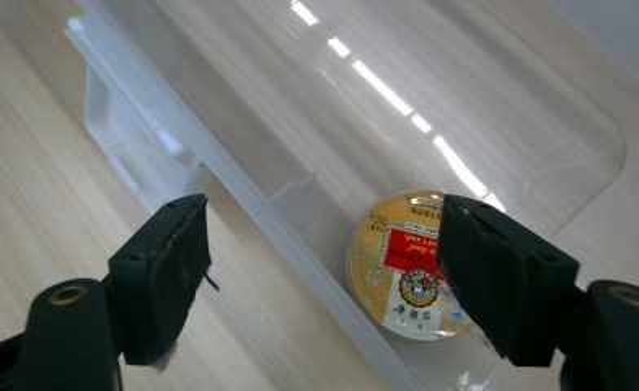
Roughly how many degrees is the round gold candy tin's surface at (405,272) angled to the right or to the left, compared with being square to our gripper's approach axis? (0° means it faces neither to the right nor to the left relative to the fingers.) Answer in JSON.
{"direction": "left", "degrees": 7}
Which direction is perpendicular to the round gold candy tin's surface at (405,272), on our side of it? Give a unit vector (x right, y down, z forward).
(-0.03, -0.19, -0.98)
